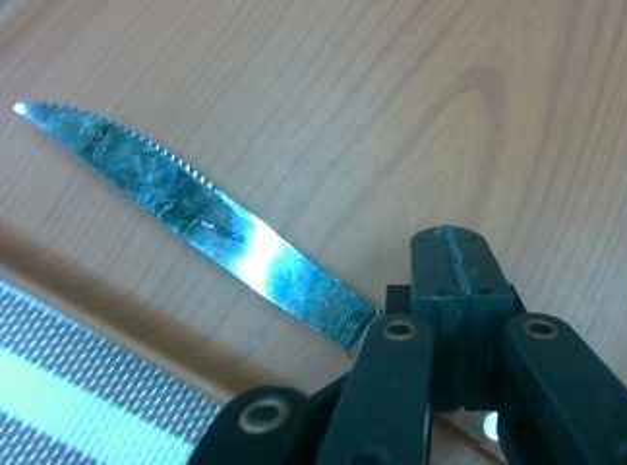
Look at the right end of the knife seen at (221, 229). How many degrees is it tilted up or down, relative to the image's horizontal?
36 degrees down

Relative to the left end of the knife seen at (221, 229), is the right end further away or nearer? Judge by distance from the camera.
nearer

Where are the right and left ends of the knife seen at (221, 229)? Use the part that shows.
(363, 333) and (31, 90)

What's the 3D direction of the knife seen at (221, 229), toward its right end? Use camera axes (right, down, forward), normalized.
x=0.78, y=0.57, z=-0.24

